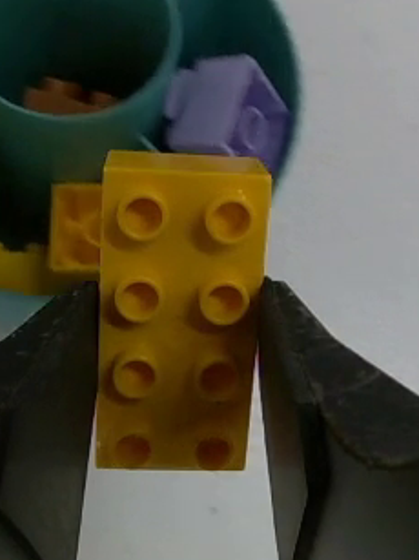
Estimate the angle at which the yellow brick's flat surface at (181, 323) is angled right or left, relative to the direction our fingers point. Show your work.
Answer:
Normal (right, down, forward): (0.05, 0.25, -0.97)
Fingers: (-0.01, -0.83, 0.56)
Result: 3° right
